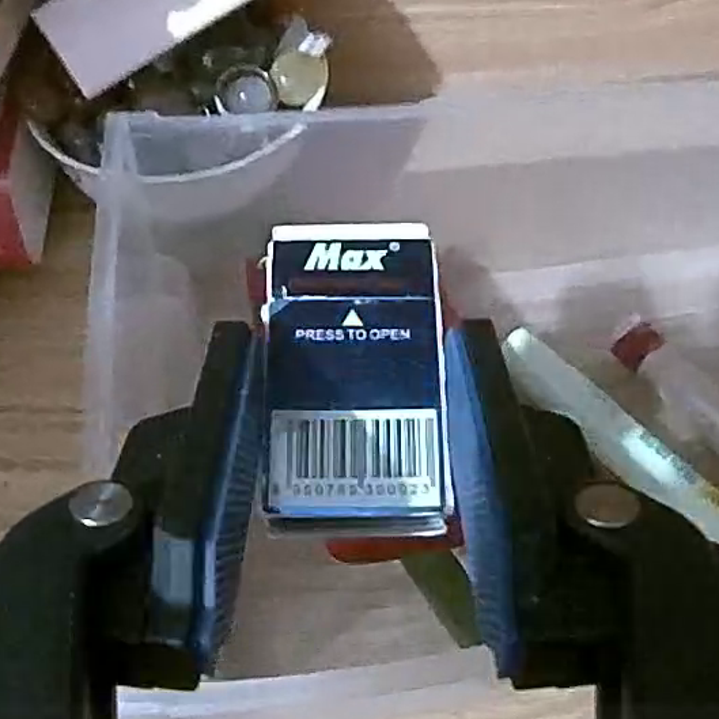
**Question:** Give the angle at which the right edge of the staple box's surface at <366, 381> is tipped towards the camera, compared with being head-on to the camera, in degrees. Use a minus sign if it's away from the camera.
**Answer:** -1

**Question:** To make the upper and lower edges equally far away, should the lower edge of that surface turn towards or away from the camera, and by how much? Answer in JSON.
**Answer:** {"turn": "away", "degrees": 22}

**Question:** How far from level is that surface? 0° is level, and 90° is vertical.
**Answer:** 12 degrees

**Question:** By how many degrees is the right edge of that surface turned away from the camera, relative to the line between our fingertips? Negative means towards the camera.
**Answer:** -1

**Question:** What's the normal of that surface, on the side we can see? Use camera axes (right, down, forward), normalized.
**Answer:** (0.00, -0.39, -0.92)

